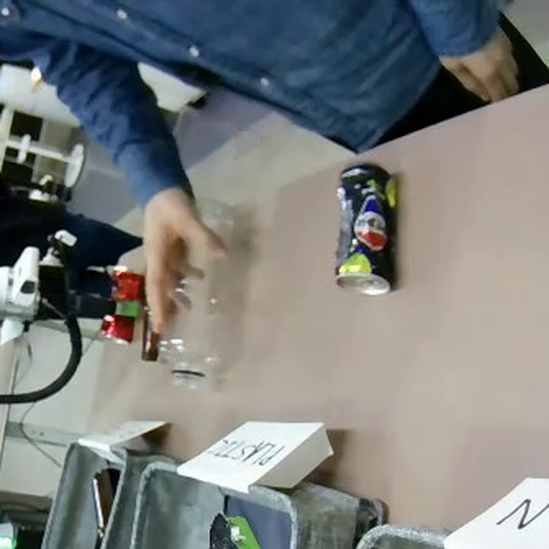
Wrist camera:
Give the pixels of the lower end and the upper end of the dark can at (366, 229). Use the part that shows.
(364, 293) and (367, 165)
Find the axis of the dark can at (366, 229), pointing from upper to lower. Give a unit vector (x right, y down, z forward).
[-0.10, 0.96, -0.27]
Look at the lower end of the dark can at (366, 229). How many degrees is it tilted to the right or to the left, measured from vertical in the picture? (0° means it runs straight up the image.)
1° to the left
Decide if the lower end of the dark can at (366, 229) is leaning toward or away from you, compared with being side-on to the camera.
Toward me
